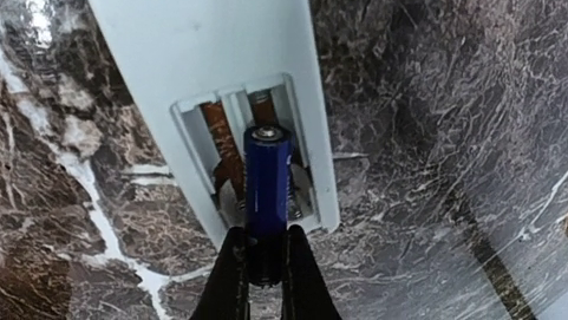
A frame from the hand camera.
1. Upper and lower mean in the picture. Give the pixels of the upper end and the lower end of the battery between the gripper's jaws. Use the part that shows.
(269,124) and (262,285)
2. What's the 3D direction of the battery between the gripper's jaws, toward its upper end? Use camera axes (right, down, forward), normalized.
(0.05, -0.91, -0.40)
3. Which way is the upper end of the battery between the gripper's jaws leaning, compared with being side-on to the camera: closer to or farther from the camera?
closer
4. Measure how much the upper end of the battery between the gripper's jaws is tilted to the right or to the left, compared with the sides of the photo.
2 degrees right
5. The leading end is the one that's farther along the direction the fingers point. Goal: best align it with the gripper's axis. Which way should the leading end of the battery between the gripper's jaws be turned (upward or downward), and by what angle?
turn it 71 degrees down
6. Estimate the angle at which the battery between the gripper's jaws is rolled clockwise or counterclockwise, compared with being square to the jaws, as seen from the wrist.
2 degrees CW
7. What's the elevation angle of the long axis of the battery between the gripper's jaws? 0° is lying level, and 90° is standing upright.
22 degrees
